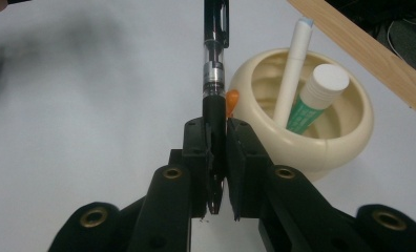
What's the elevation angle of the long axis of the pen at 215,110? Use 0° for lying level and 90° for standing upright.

12°.

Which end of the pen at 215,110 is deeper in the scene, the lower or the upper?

The upper end.

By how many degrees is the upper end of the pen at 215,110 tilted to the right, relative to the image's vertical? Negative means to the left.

-1

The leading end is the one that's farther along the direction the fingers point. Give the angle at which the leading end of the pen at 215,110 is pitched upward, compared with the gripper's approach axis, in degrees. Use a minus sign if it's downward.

54

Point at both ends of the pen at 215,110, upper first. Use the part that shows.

214,0 and 216,213

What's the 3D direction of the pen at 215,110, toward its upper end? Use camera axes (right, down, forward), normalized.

[0.00, -0.95, 0.32]

